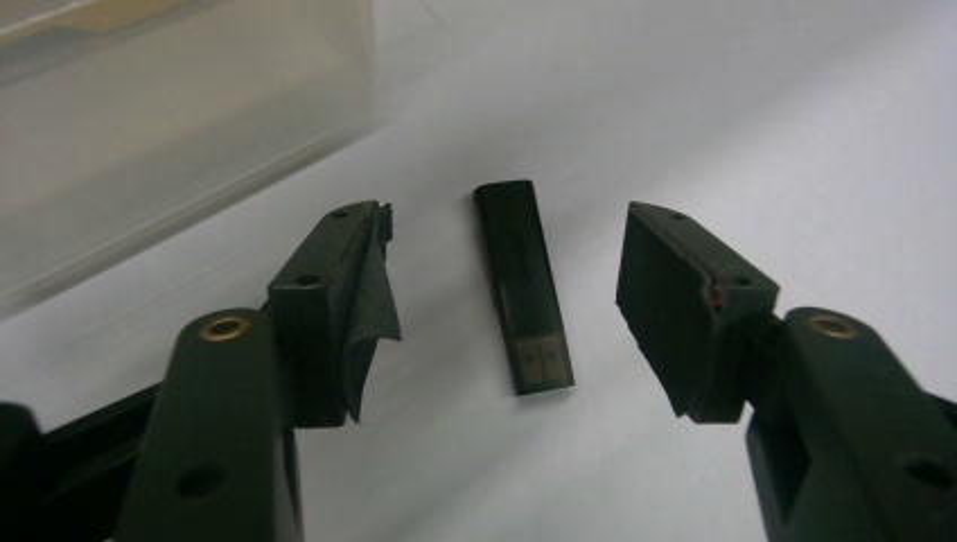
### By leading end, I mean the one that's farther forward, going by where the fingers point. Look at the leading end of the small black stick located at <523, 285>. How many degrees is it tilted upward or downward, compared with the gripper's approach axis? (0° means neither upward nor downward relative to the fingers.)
59° upward

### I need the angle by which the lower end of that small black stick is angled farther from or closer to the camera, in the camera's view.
11° closer to the camera

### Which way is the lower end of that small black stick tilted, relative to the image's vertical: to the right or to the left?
To the right

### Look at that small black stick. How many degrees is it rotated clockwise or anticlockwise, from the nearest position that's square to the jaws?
12° anticlockwise

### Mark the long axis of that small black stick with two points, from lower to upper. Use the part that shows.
<544, 391> and <502, 182>

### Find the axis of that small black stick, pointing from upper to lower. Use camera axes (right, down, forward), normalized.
(0.17, 0.96, -0.23)

